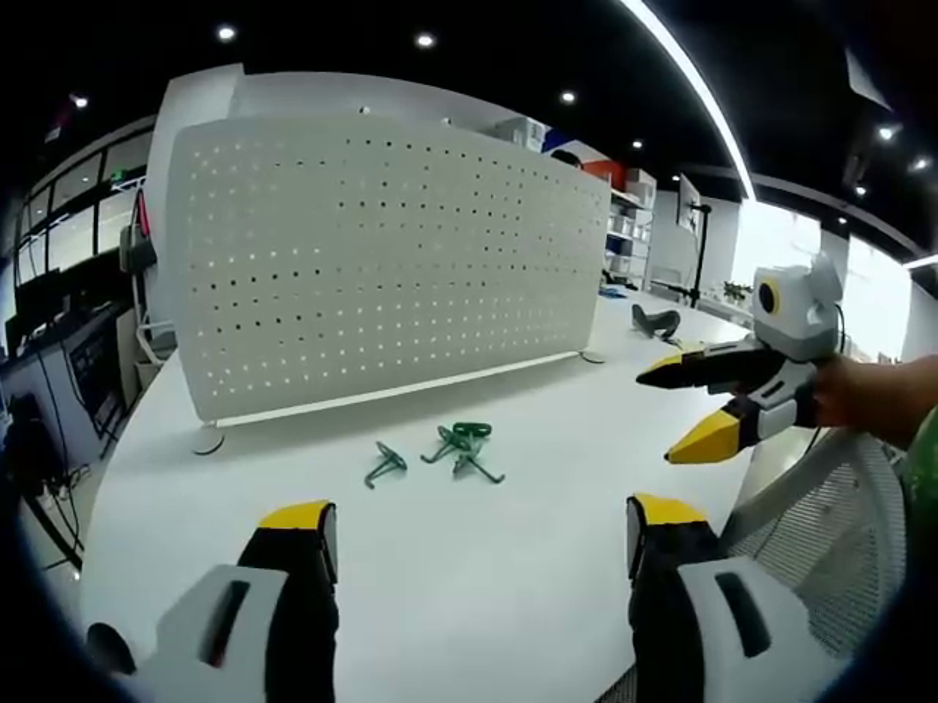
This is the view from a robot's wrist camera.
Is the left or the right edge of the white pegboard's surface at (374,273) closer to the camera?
The left edge
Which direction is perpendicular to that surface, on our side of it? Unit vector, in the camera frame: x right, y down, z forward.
x=0.53, y=0.36, z=-0.77
